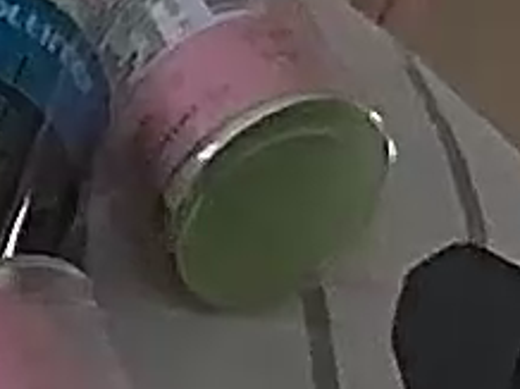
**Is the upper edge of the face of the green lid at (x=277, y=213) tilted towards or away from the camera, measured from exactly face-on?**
Towards.

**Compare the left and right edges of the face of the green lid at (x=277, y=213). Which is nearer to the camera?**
Left.

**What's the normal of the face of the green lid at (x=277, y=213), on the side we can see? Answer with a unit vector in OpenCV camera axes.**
(0.45, 0.59, -0.68)

